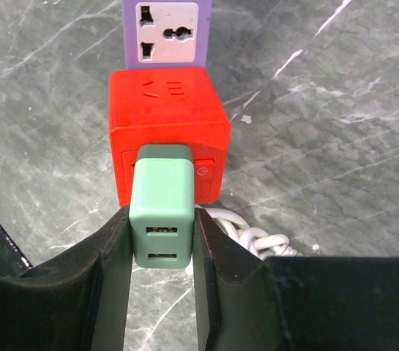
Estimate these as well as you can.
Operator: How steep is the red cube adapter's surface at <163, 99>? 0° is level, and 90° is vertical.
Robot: 50°.
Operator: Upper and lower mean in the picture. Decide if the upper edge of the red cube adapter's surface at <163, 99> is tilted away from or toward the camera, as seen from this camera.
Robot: Away.
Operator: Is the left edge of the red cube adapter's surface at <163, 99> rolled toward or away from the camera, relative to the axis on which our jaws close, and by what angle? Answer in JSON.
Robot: {"direction": "toward", "degrees": 3}
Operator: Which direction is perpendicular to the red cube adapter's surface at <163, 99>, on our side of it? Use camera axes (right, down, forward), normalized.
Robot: (0.10, -0.65, -0.75)
